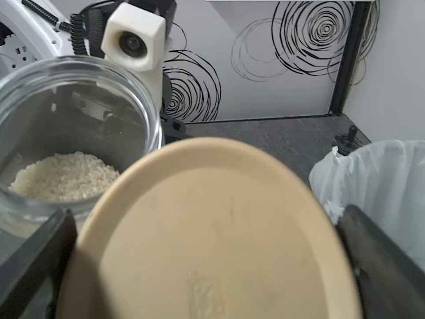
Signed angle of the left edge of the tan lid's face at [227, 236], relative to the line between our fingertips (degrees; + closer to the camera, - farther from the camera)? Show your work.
Normal (right, down, forward): x=-0.06, y=-0.32, z=-0.95
Line between the fingertips: x=1.00, y=0.01, z=0.02
Result: -4
